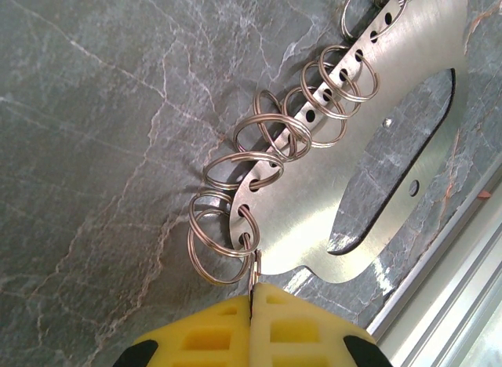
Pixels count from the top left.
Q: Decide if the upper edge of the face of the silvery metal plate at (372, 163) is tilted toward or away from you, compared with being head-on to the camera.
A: Toward me.
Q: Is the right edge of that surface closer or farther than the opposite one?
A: Farther.
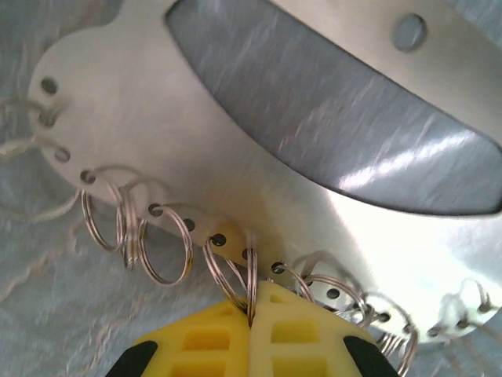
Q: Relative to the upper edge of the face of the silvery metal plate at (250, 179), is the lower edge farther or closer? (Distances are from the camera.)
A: Farther.
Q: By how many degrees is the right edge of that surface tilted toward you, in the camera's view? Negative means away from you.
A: 1
